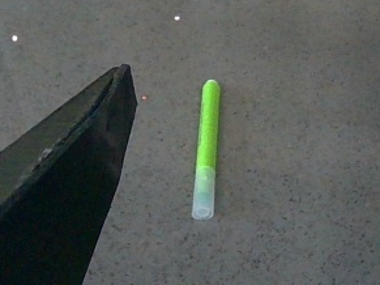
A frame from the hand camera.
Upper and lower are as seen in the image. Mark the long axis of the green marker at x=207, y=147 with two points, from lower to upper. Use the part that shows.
x=202, y=219 and x=211, y=80

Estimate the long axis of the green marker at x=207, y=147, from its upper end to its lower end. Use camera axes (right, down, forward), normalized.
(-0.06, 0.76, -0.64)

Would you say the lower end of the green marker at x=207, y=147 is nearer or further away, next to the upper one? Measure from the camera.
nearer

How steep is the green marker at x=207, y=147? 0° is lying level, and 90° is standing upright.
1 deg

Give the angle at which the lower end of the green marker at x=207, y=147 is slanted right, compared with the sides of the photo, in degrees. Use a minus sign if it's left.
-4

